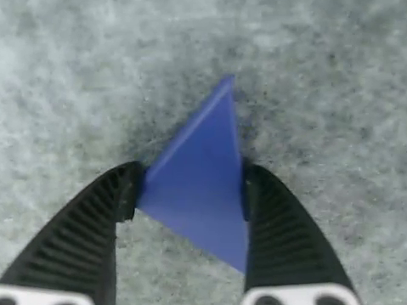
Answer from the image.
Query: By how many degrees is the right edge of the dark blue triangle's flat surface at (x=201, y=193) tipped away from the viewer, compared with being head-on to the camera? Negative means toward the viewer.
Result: 3
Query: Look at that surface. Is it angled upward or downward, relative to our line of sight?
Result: Down.
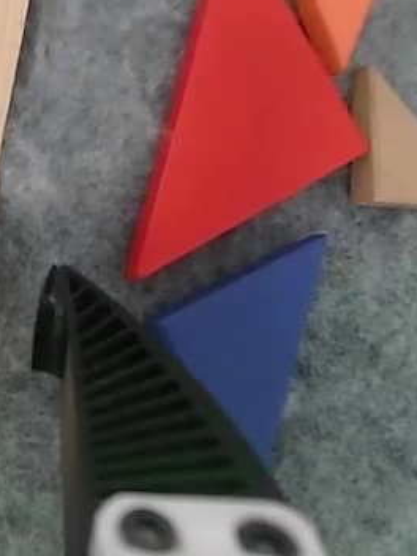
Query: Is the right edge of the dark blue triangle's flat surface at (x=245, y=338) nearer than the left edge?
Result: No.
